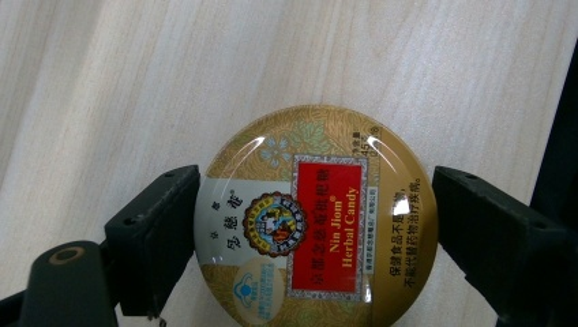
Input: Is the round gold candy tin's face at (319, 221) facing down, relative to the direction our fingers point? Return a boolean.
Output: false
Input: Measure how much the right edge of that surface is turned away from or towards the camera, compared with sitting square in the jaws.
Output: 1° towards
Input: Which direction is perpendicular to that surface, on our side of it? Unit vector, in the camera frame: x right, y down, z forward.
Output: x=-0.02, y=-0.01, z=-1.00
